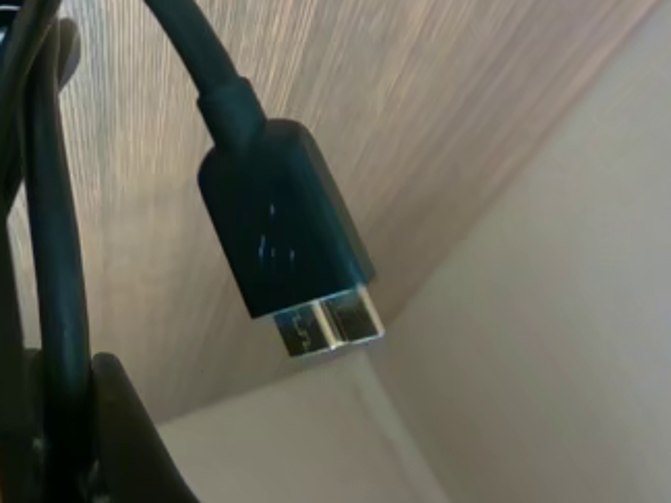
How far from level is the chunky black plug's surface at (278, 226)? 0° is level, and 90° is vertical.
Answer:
69°
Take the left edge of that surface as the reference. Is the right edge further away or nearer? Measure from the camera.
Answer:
Nearer
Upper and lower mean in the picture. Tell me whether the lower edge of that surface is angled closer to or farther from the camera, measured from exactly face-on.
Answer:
Farther
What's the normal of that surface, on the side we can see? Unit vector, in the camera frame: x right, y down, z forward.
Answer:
x=-0.24, y=0.22, z=-0.95
